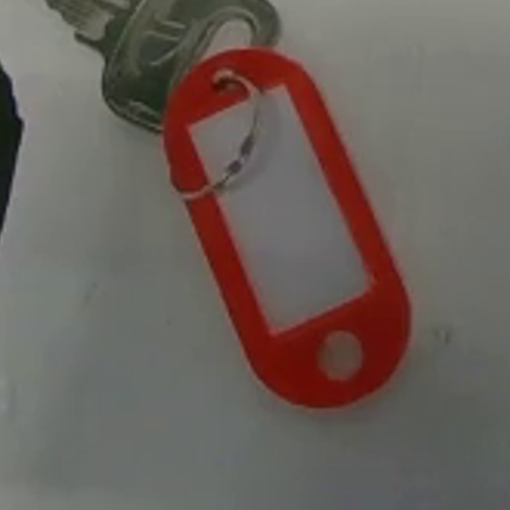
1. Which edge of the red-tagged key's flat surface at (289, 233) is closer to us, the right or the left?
Right
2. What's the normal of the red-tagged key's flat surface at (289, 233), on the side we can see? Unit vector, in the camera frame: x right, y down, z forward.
x=-0.19, y=-0.07, z=-0.98
